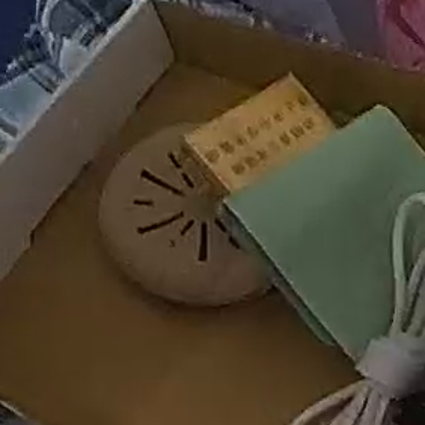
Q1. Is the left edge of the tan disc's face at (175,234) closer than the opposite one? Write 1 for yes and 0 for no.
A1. 0

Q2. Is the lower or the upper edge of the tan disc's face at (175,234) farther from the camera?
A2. the upper edge

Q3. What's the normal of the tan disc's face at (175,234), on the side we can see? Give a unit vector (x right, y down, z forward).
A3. (-0.15, -0.50, -0.85)

